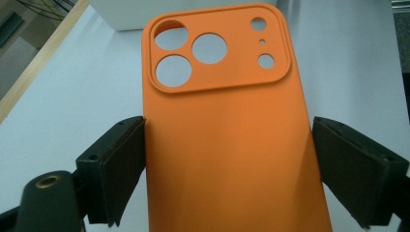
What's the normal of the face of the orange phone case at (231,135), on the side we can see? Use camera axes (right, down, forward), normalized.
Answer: [-0.04, -0.20, -0.98]
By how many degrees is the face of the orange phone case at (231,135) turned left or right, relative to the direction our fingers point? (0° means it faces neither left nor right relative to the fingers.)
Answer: Left by 2 degrees
